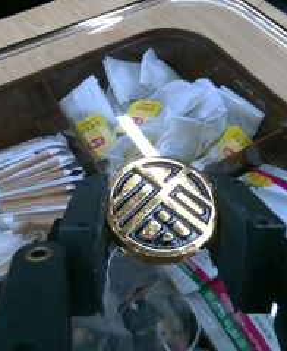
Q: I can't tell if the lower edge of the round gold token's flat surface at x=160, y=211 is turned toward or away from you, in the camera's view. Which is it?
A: Toward me
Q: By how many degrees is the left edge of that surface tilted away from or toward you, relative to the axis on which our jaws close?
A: Away from me by 3 degrees
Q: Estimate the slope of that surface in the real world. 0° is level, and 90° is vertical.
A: 2 degrees
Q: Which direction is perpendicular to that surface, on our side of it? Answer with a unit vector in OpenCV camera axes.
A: [-0.01, -0.54, -0.84]
